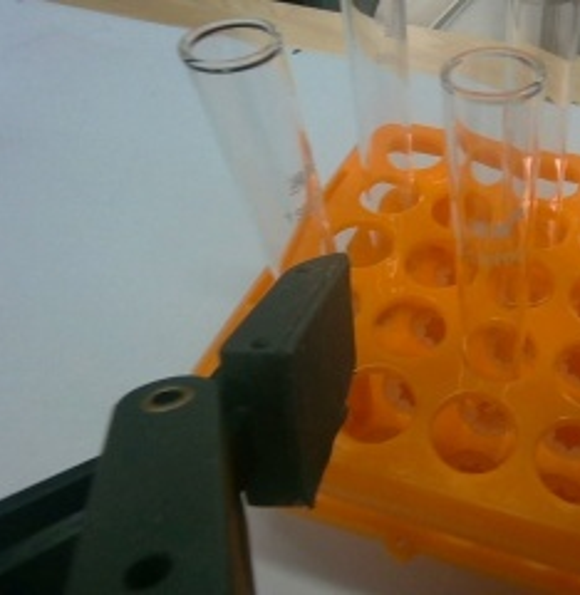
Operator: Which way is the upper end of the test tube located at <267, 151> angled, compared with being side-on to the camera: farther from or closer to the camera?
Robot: closer to the camera
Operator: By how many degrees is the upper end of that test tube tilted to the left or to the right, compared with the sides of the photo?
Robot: to the left by 20 degrees
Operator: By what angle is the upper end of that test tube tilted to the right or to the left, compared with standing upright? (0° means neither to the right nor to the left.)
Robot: to the left by 3 degrees
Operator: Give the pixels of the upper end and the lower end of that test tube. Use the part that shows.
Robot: <220, 21> and <308, 264>
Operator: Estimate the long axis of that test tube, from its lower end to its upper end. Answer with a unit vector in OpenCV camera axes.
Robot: x=-0.26, y=-0.61, z=-0.75
